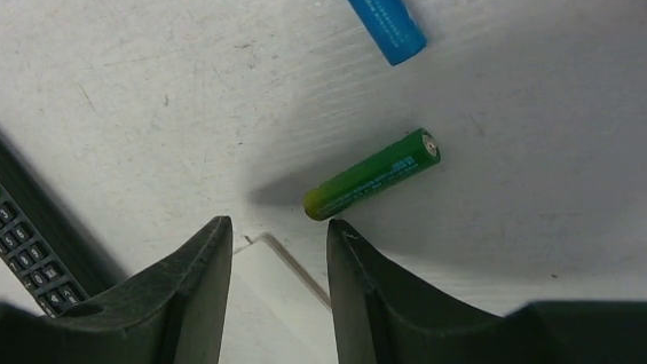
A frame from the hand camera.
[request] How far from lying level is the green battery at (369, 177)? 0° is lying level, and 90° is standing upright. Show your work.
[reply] Ends: right (435, 140); left (306, 213)
Axis, left to right (right, down, forward): x=0.70, y=-0.43, z=-0.58
Up: x=-0.32, y=0.51, z=-0.80
Result: 1°
